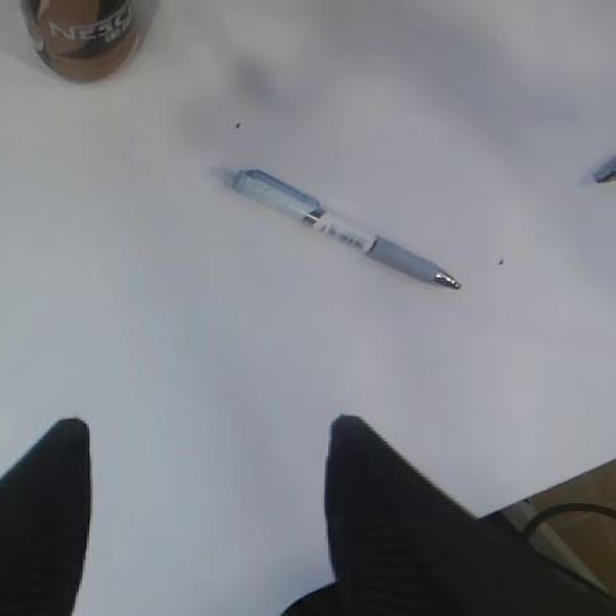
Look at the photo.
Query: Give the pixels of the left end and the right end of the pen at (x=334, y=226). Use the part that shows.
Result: (x=218, y=166) and (x=458, y=289)
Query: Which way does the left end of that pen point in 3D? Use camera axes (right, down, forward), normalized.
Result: (-0.87, -0.46, -0.18)
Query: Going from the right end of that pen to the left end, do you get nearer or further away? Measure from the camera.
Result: Nearer.
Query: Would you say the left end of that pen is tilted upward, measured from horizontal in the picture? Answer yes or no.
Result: Yes.
